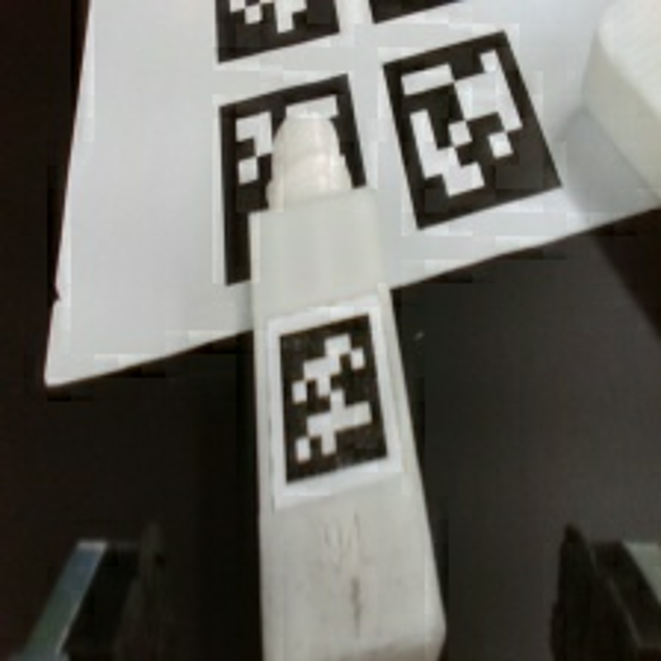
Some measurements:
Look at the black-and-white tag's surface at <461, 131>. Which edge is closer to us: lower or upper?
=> The lower edge.
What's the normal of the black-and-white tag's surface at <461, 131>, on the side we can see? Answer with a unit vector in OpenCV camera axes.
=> x=-0.05, y=-0.58, z=-0.81
